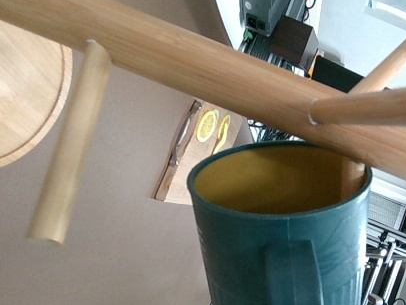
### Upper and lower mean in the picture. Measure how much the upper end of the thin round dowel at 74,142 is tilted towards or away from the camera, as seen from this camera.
24° away

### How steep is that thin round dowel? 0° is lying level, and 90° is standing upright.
17°

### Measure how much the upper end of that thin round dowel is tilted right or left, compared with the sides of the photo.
17° right

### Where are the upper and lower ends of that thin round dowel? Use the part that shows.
103,45 and 44,241

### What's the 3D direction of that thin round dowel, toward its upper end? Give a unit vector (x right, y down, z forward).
(0.15, -0.89, 0.43)

